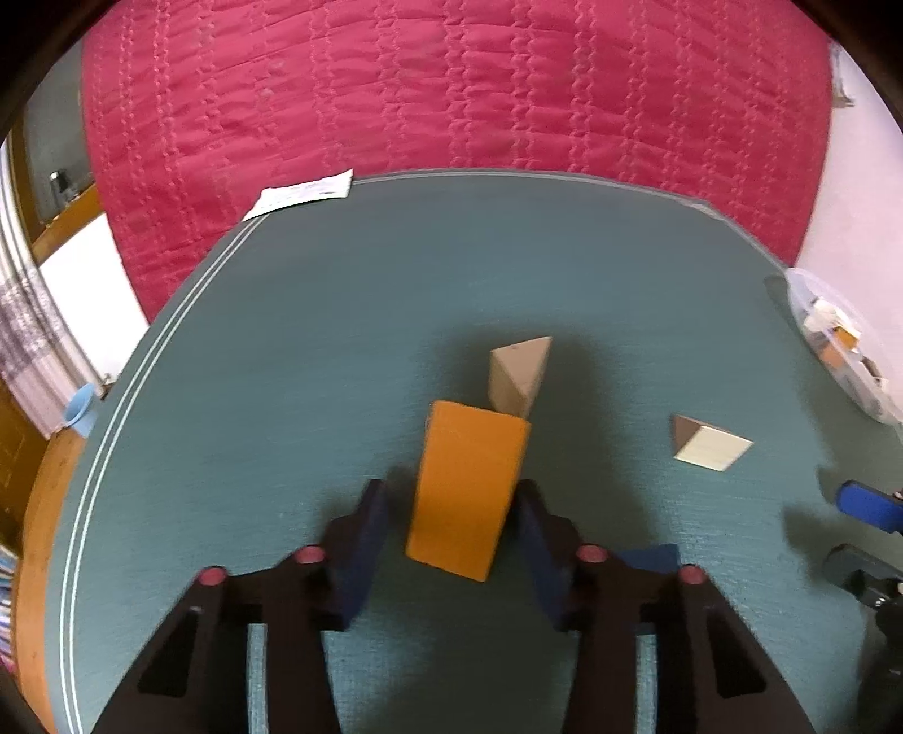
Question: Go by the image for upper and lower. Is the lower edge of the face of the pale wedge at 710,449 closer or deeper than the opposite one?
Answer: deeper

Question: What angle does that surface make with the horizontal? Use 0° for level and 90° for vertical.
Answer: 89 degrees

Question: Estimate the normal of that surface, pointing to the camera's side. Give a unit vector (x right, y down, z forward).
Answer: x=-0.35, y=0.67, z=-0.66

